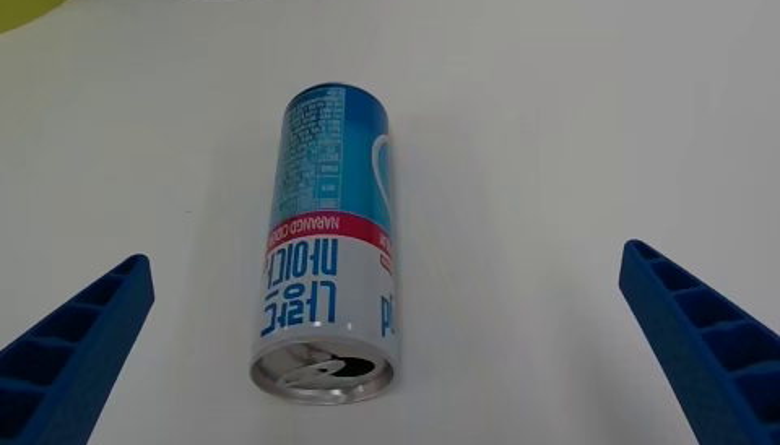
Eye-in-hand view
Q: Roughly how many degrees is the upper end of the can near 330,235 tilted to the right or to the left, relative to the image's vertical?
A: right by 2 deg
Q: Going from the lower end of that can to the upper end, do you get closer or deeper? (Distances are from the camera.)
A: deeper
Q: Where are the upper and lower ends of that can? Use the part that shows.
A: 335,83 and 324,403
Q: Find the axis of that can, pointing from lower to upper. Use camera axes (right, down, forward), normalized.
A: (-0.03, -0.83, 0.55)
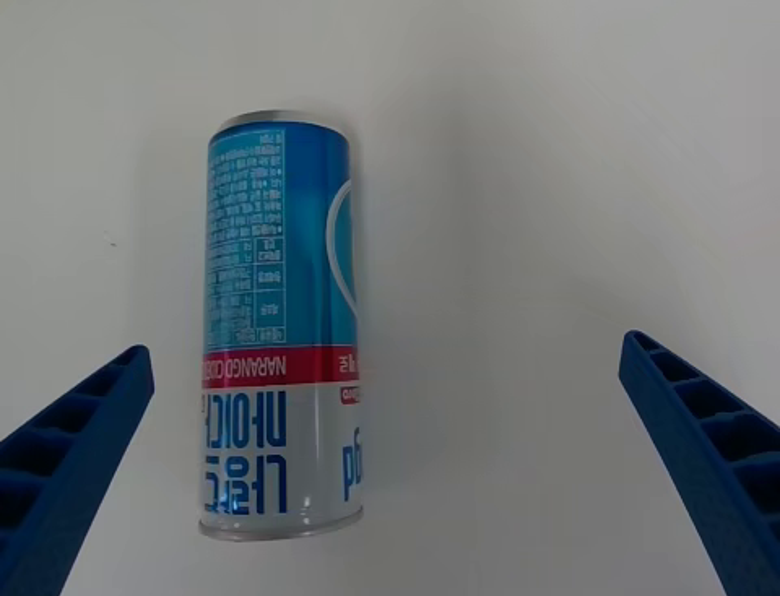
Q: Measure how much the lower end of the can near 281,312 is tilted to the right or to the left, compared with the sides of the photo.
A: right by 3 deg
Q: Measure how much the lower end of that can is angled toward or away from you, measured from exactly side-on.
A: toward by 7 deg
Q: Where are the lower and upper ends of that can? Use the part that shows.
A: 293,536 and 271,111
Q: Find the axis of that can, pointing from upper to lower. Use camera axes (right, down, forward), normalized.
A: (0.10, 0.99, -0.12)
